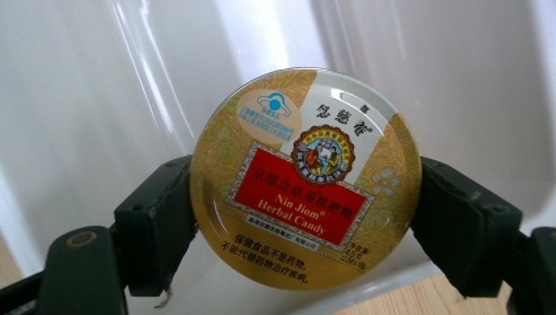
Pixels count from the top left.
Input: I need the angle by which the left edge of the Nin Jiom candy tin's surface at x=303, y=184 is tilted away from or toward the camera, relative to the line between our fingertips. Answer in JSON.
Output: {"direction": "toward", "degrees": 1}
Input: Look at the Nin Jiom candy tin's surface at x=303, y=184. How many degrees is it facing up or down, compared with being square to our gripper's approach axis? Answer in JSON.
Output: {"direction": "up", "degrees": 4}
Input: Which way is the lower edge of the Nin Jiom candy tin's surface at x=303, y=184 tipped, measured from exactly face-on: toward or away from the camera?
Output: away
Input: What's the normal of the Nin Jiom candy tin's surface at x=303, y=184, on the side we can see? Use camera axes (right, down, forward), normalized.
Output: (0.02, 0.24, -0.97)
